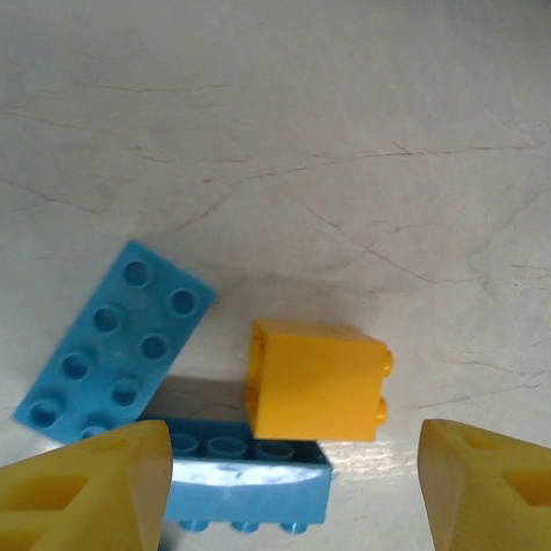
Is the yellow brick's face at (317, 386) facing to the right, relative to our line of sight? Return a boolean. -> true
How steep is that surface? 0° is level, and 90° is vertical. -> 1°
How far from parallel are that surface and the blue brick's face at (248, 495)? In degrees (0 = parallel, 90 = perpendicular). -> 3°
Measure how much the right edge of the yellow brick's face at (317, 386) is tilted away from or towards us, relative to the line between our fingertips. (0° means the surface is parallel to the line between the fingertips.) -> away by 12°
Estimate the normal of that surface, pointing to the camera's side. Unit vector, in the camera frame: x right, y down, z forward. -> x=0.18, y=0.05, z=-0.98
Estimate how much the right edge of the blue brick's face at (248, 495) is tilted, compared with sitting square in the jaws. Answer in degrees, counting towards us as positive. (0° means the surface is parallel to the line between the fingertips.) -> -12
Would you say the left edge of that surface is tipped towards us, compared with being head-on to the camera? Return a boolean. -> true
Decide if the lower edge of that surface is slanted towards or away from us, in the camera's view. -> away
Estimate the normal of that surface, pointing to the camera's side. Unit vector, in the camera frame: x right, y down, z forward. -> x=0.17, y=0.10, z=-0.98
